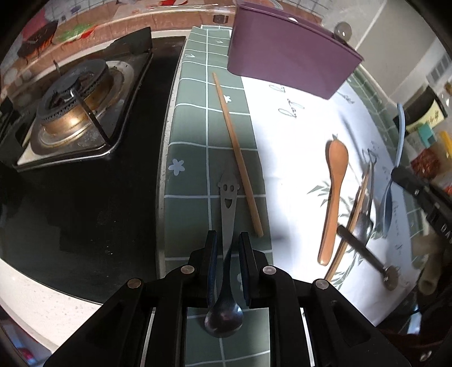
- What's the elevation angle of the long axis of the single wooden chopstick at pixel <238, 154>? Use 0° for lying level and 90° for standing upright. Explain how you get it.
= Ends: upper <213, 72>; lower <259, 236>
Axis, lower to upper (right, down, forward): [-0.21, -0.92, 0.33]
Up: [0.18, -0.36, -0.92]
Result: 0 degrees
